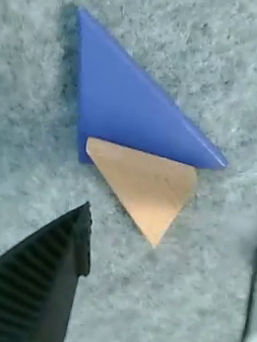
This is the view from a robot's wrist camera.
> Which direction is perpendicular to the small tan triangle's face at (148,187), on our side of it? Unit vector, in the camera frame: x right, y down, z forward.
(-0.02, 0.38, -0.92)
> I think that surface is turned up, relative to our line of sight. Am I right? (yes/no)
No
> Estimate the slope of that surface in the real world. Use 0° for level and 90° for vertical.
0°
